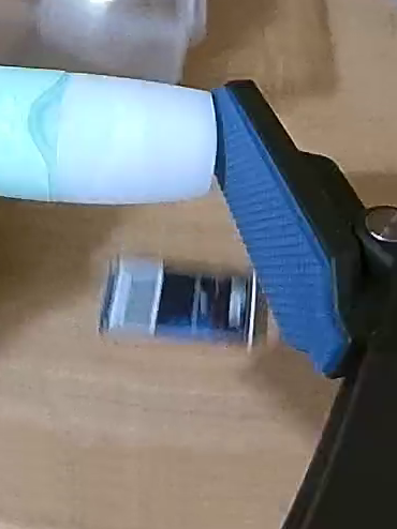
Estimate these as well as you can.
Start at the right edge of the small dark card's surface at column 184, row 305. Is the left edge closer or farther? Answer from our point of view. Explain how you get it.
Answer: Normal (right, down, forward): [0.15, -0.41, -0.90]
Result: closer
